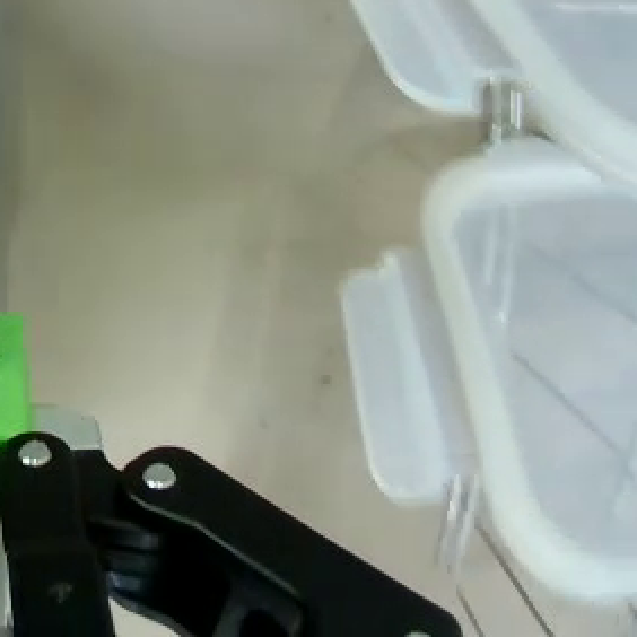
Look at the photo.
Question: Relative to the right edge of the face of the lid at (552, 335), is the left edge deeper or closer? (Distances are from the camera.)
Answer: Closer

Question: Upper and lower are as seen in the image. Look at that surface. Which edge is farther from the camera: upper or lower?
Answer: The lower edge

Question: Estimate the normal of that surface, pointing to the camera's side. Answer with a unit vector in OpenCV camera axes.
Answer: [0.20, 0.41, -0.89]

